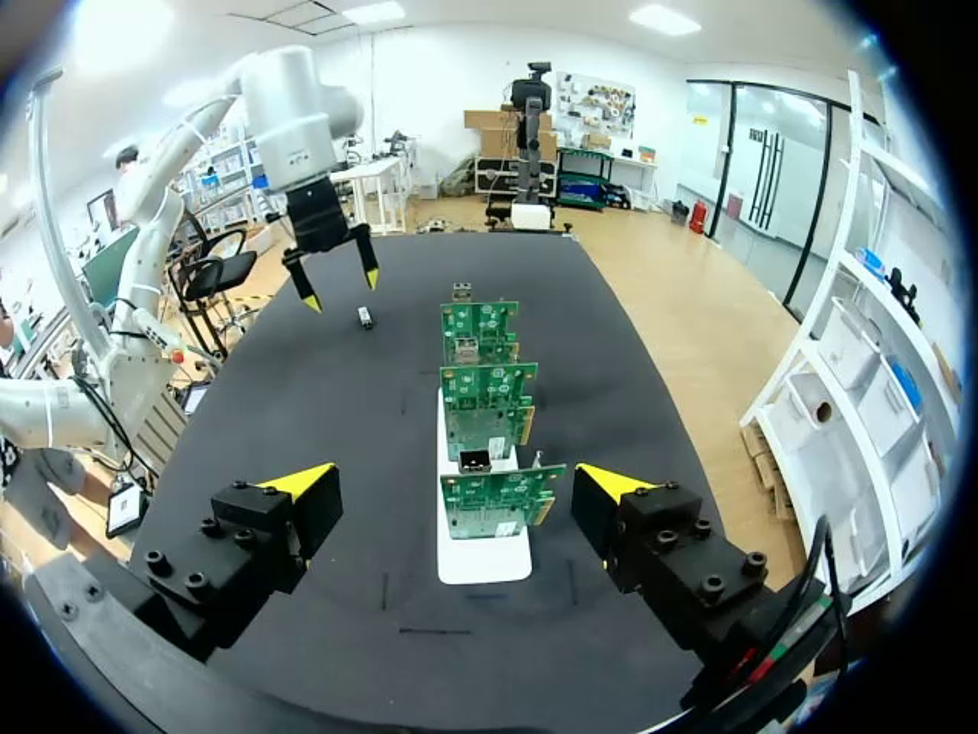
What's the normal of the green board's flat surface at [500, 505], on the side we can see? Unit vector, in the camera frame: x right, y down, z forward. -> x=0.06, y=0.70, z=-0.71
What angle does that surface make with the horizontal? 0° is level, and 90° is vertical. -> 90°
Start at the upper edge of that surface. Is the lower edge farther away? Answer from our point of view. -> yep
